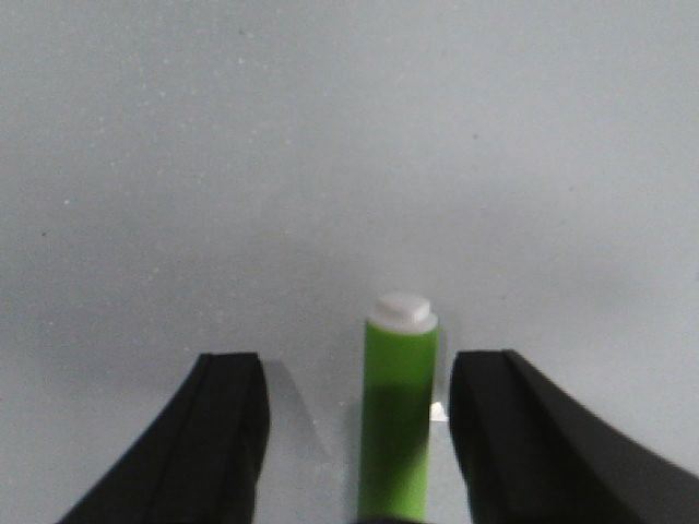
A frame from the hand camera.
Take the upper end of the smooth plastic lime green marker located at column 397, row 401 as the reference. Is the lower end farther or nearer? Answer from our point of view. Farther.
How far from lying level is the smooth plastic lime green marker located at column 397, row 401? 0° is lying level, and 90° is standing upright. 3°.
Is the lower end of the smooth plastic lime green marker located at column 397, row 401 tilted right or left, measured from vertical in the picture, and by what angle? 3° left.
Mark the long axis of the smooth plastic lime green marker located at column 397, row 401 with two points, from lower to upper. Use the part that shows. column 390, row 522 and column 404, row 293
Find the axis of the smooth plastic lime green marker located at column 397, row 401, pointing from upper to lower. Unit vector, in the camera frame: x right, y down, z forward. (-0.04, 0.97, 0.25)
